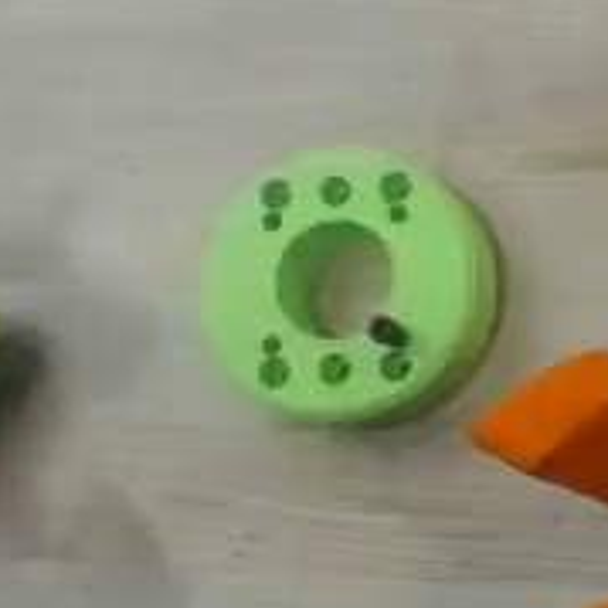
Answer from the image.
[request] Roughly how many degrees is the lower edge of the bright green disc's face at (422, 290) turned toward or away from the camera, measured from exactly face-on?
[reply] 17° toward the camera
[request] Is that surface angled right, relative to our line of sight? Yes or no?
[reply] No
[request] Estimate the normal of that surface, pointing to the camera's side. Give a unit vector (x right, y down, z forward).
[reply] (-0.49, -0.25, -0.83)
